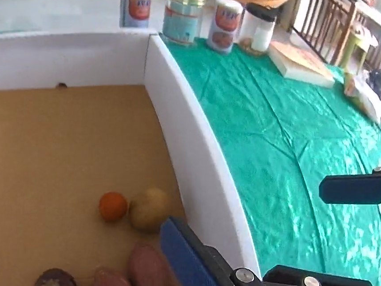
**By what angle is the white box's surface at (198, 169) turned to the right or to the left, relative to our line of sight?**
64° left.

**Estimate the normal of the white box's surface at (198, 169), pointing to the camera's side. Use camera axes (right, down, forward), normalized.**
[-0.91, 0.05, -0.42]

